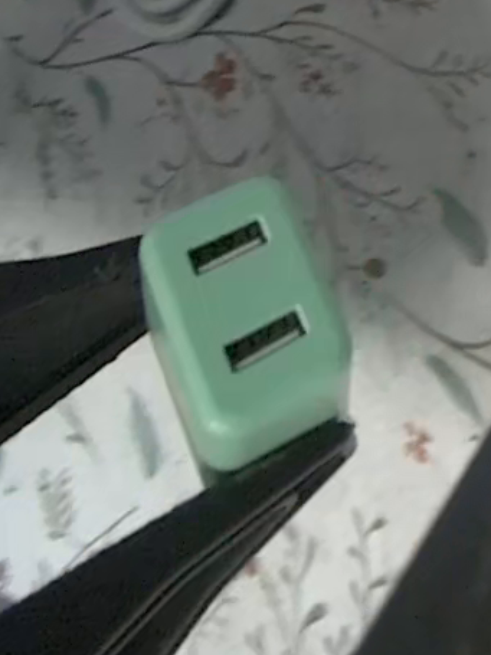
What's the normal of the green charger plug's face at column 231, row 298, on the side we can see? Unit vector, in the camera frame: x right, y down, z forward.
[-0.03, -0.32, -0.95]
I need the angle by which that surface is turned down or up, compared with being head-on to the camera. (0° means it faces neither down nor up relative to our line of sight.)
20 degrees up
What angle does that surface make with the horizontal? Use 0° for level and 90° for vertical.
59 degrees
